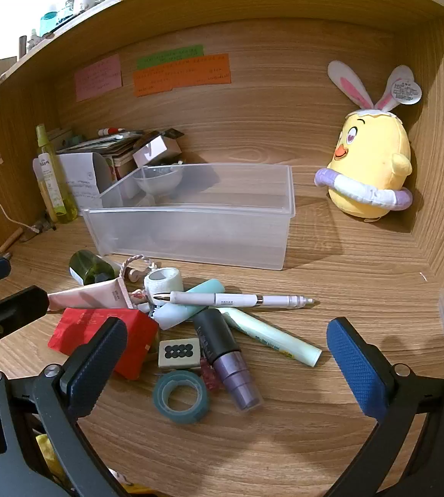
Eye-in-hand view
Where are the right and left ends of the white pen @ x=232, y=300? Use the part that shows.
x=313, y=301 and x=152, y=296
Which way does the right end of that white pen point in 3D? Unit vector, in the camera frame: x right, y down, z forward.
[1.00, 0.06, 0.07]
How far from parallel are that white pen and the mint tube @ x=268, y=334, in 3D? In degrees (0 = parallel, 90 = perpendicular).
39 degrees
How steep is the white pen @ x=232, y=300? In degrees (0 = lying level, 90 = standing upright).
10 degrees
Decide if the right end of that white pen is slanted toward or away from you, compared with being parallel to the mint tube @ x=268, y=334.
away
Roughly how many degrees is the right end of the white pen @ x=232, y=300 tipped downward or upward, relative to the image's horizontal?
2 degrees down
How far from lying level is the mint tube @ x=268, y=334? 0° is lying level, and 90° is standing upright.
2 degrees
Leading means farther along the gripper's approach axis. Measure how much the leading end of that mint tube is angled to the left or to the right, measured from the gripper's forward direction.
55 degrees left
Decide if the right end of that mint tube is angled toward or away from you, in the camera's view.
toward
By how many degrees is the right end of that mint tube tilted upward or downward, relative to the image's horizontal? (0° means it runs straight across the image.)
27 degrees down
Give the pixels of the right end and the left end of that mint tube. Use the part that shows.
x=318, y=360 and x=218, y=307
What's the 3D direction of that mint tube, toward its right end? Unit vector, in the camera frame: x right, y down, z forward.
[0.80, 0.34, -0.50]
